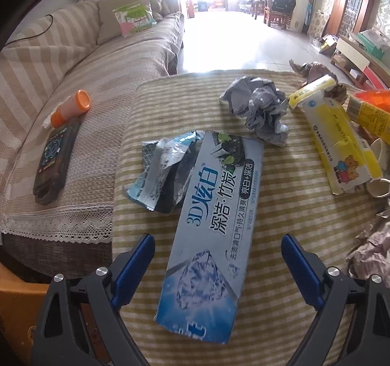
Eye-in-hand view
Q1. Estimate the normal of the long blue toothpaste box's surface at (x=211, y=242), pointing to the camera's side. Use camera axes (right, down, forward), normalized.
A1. (-0.10, -0.41, -0.91)

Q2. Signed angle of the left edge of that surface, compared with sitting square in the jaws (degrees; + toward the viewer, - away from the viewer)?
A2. 1

